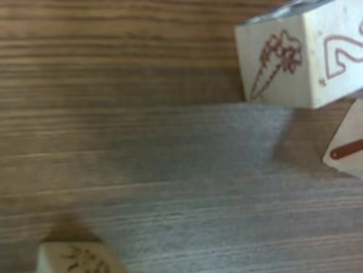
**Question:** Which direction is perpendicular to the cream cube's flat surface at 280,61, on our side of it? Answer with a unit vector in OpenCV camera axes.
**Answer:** x=-0.83, y=0.37, z=-0.43

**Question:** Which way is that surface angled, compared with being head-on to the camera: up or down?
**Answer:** Down

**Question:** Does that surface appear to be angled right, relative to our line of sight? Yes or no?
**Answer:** No

